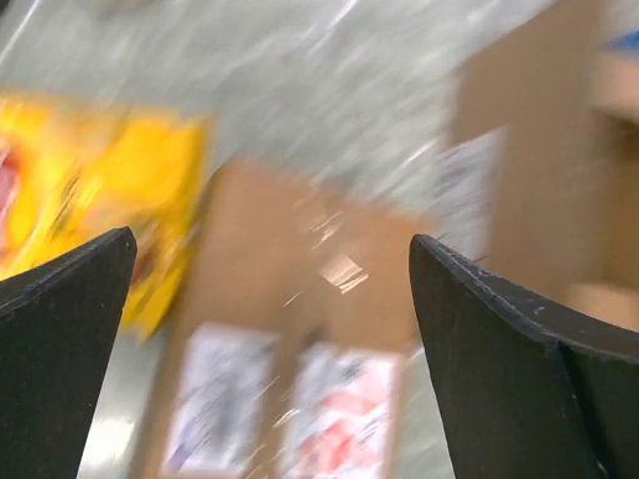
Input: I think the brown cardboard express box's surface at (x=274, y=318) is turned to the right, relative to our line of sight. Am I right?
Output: yes
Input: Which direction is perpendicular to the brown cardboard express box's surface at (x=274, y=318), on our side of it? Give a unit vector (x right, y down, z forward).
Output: (0.33, -0.03, -0.94)
